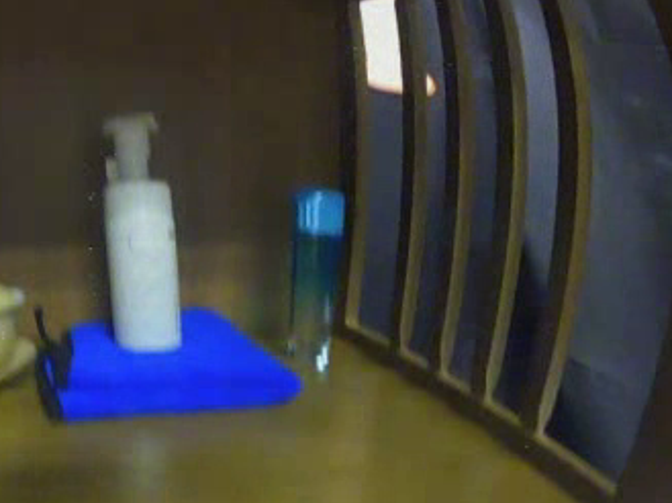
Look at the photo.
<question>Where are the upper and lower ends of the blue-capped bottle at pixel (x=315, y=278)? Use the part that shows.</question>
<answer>(x=322, y=187) and (x=305, y=370)</answer>
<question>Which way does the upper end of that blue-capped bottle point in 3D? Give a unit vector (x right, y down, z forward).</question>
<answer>(0.12, -0.98, -0.17)</answer>
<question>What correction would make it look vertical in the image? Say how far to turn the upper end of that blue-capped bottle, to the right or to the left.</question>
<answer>turn it 5° left</answer>
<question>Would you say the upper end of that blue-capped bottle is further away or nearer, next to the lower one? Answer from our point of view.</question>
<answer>nearer</answer>
